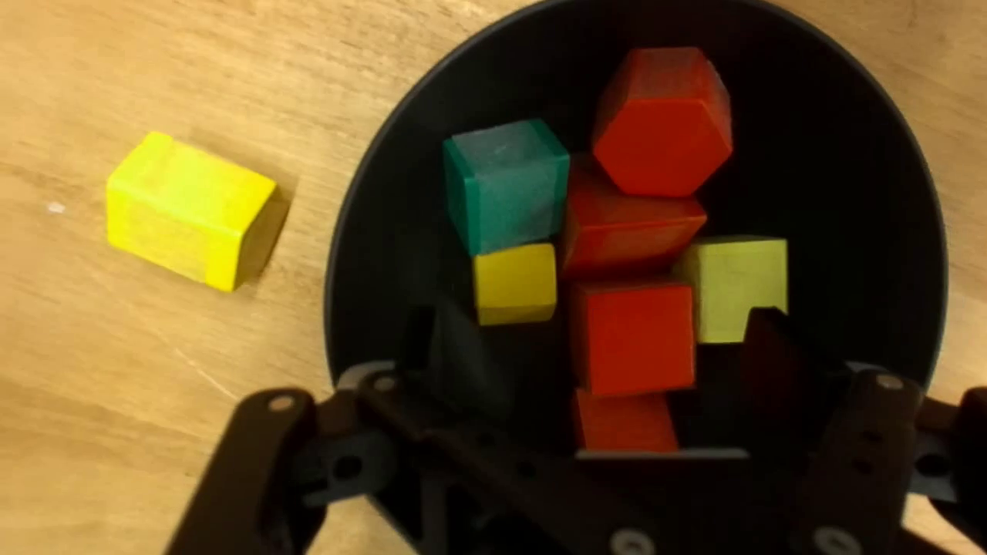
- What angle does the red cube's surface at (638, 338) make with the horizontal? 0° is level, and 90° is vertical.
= 3°
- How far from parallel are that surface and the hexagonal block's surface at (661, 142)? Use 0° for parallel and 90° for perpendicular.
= 41°
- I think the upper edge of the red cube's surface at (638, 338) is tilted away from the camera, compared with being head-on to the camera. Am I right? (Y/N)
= N
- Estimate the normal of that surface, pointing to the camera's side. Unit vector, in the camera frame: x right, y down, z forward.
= (0.02, 0.17, -0.98)
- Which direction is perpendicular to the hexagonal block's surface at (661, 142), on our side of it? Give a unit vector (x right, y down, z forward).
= (-0.11, 0.76, -0.64)
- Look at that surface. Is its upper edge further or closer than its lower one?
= closer
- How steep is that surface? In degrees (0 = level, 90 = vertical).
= 43°
